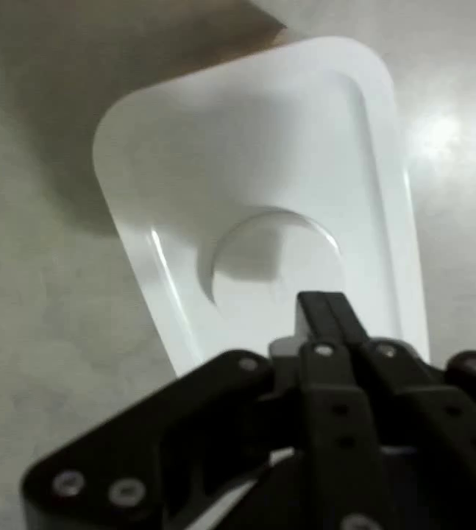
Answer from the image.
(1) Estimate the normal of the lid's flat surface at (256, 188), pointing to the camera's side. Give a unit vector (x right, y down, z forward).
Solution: (-0.03, 0.39, -0.92)
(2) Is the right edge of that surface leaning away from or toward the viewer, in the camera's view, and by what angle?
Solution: 0°
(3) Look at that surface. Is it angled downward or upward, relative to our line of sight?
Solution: Downward
